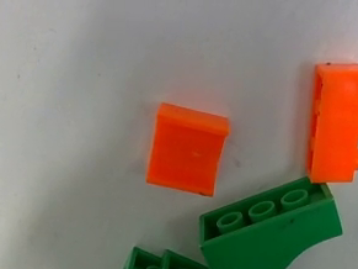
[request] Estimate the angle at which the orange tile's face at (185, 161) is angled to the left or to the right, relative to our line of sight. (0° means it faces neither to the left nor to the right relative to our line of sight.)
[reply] 2° right
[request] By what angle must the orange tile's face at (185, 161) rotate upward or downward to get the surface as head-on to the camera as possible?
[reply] Turn it 5° up
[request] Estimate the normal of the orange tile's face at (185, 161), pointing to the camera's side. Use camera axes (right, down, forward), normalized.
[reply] [0.02, 0.04, -1.00]
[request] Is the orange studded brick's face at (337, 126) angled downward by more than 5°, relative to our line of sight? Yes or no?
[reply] Yes
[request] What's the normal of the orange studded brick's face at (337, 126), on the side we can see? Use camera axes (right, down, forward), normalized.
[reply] [-0.10, 0.25, -0.96]
